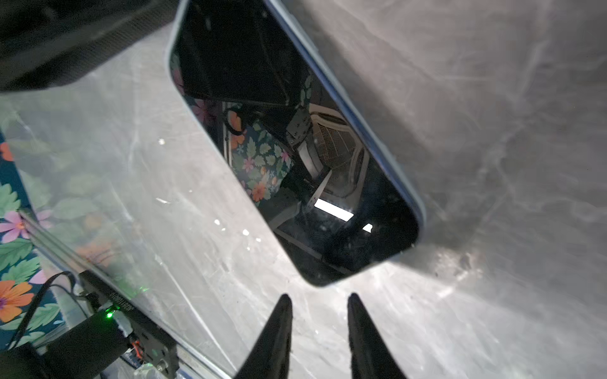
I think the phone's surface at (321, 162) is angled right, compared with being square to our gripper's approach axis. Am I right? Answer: No
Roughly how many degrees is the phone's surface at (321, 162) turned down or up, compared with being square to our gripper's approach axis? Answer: Up by 7°
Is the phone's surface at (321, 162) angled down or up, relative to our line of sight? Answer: Down
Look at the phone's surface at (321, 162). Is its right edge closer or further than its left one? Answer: Closer
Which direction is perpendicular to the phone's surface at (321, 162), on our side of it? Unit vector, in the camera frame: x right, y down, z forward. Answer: [-0.42, 0.33, -0.84]
